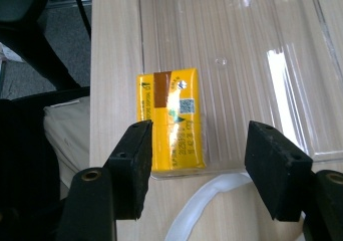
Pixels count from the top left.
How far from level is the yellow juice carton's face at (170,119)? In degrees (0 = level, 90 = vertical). 2°
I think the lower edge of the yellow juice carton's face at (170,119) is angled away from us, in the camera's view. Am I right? No
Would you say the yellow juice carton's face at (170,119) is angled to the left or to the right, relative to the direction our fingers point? Left
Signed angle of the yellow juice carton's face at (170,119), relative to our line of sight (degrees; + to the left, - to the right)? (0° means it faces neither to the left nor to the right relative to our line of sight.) 10
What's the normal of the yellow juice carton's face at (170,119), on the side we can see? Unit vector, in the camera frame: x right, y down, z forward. (-0.17, -0.22, -0.96)
